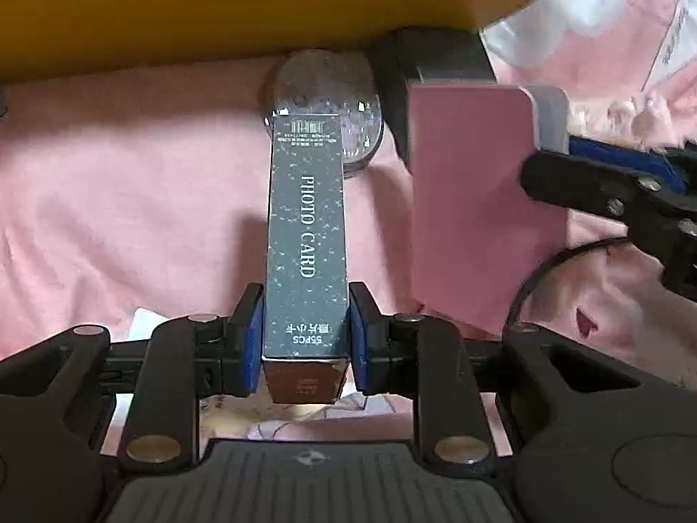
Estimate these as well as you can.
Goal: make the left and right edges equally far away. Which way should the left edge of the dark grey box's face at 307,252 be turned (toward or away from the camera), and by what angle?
0 deg.
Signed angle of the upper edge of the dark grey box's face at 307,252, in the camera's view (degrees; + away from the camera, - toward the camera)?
28
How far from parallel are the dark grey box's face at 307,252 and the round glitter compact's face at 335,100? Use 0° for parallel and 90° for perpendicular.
33 deg.
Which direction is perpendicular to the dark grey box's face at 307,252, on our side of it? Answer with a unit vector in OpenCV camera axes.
x=0.06, y=-0.45, z=-0.89
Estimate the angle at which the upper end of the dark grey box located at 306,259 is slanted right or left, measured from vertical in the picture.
1 deg right.
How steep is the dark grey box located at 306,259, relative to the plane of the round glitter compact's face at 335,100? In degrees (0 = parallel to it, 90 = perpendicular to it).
17 deg.
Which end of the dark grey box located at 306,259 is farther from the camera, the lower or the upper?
Upper.
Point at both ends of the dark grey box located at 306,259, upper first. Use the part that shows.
309,114 and 303,403
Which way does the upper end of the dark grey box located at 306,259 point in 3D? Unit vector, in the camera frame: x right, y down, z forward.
x=-0.02, y=-0.89, z=0.45
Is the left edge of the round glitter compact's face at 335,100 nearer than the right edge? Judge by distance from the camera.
Yep.
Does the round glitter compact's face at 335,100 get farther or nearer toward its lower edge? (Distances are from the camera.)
Nearer.
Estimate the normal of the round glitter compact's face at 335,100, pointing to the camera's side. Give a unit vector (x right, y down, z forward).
x=0.53, y=-0.12, z=-0.84
